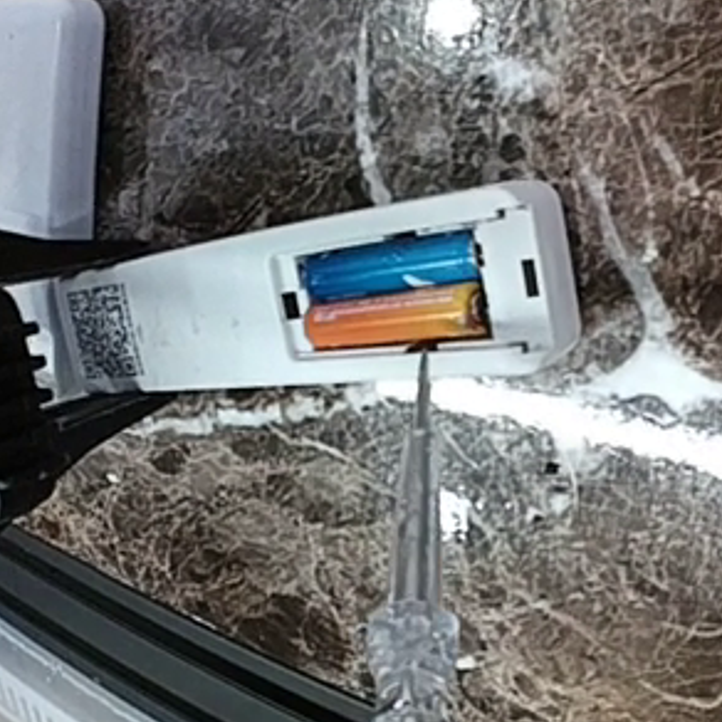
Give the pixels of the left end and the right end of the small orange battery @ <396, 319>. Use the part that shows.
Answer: <306, 329> and <485, 309>
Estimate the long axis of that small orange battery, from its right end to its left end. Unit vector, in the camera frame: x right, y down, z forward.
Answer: [-0.80, 0.06, 0.60]
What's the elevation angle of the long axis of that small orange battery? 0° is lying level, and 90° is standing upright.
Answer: 1°
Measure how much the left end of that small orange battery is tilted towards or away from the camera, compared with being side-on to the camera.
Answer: away from the camera by 35°
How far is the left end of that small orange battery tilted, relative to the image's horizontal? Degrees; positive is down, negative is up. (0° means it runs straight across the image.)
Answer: 6
